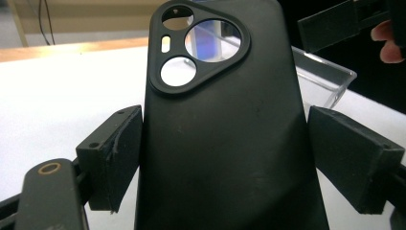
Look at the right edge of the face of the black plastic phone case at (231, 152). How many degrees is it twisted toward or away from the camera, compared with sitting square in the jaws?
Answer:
3 degrees toward the camera
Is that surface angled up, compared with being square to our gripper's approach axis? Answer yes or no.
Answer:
yes
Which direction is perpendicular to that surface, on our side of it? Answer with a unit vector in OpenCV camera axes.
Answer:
[-0.05, -0.26, -0.96]
